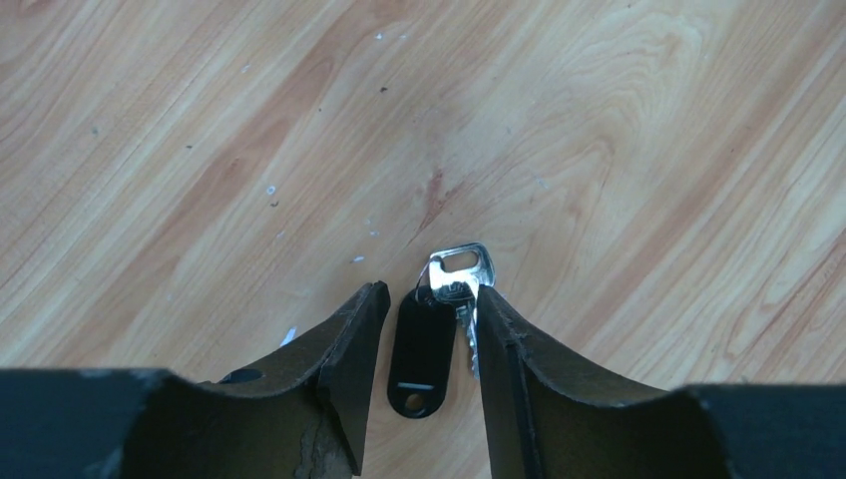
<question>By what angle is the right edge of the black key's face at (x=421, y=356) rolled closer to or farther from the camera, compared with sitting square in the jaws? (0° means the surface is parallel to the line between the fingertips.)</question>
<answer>3 degrees farther from the camera</answer>
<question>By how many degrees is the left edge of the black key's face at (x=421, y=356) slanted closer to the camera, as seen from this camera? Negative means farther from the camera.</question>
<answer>3</answer>
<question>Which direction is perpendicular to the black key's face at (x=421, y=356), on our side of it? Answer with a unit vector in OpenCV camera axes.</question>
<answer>[0.05, -0.02, -1.00]</answer>
